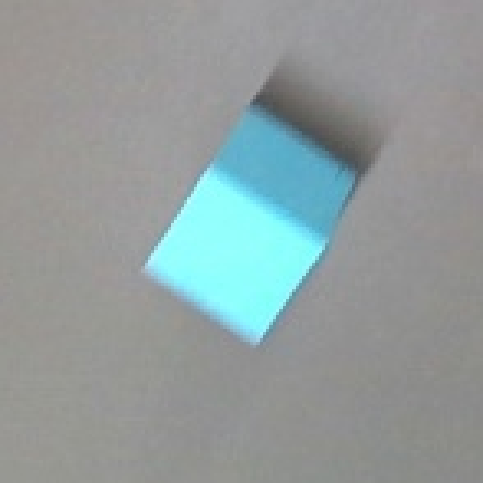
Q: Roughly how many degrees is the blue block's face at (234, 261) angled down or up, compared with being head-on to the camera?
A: down by 32°
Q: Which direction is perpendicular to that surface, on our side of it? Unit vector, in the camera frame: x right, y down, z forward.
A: (-0.29, 0.49, -0.82)
